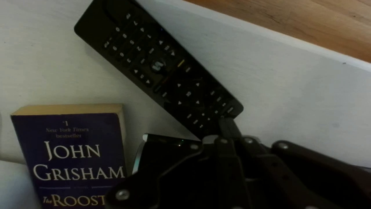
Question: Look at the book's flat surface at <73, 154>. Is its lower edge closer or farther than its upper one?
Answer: Farther.

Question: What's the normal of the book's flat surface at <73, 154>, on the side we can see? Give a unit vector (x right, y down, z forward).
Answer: [0.01, 0.34, -0.94]

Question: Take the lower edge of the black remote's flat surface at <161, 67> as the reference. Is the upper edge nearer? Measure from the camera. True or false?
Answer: True.

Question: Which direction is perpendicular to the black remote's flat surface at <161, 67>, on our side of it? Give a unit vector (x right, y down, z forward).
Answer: [0.01, 0.34, -0.94]

